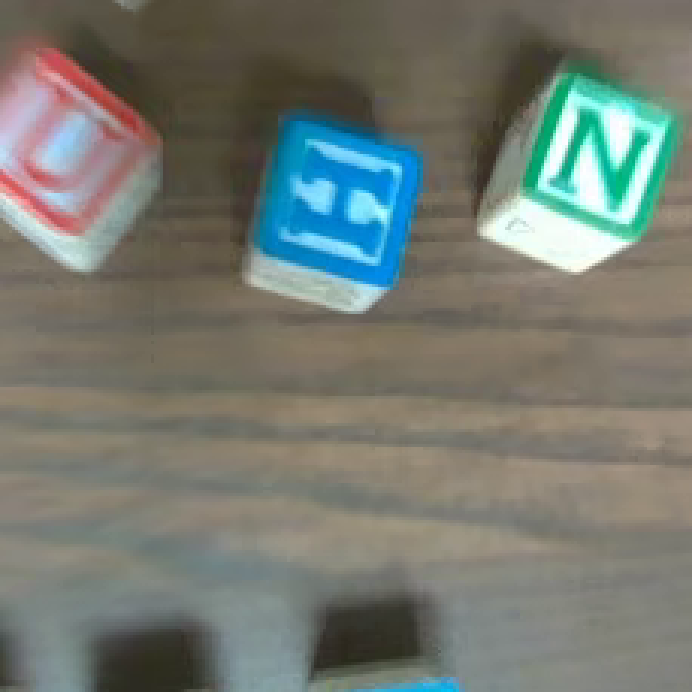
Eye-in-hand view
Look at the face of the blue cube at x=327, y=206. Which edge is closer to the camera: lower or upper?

Lower

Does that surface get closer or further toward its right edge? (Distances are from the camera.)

Further

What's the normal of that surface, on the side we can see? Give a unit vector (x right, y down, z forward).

[0.20, -0.15, -0.97]

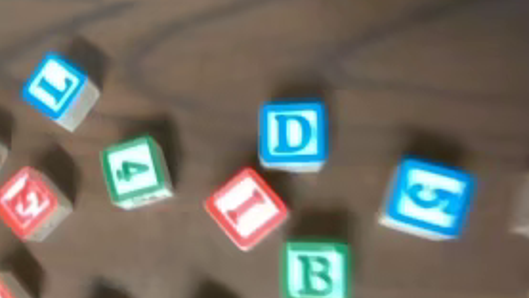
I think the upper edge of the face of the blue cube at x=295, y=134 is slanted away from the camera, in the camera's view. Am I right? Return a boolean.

True

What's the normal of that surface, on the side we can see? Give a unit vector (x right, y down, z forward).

[-0.03, -0.19, -0.98]

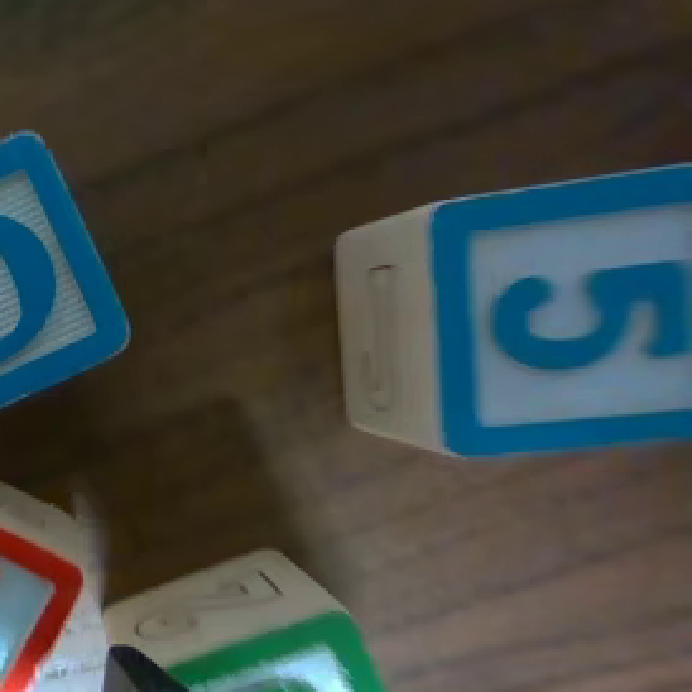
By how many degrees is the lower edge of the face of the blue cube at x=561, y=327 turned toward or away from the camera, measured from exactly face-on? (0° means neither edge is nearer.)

1 deg away

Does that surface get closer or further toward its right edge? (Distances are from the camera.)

Further

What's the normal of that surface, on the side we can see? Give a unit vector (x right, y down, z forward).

[0.29, 0.02, -0.96]

